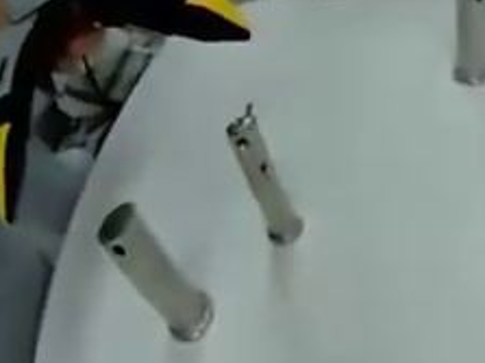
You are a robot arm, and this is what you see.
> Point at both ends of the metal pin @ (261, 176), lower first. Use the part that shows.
(291, 240) and (235, 112)
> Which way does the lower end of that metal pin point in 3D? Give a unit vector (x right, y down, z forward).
[0.39, 0.72, 0.57]
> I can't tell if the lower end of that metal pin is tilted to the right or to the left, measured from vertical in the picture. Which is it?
to the right
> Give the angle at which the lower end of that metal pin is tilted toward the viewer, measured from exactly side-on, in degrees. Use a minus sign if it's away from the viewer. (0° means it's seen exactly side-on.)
-36
